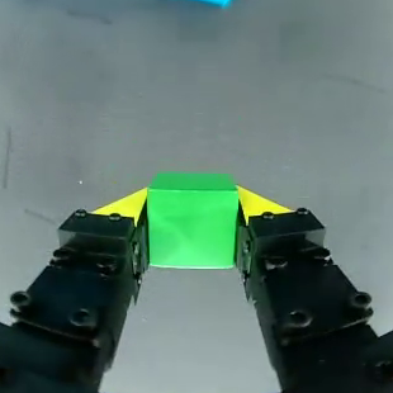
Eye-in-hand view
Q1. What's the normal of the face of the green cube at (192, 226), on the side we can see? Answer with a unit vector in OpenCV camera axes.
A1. x=0.00, y=0.28, z=-0.96

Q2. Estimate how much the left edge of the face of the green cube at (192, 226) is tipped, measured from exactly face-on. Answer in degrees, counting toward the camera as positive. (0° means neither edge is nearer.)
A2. -1

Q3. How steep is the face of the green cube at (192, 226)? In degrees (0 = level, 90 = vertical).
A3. 3 degrees.

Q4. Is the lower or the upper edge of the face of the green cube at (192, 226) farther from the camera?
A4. Lower.

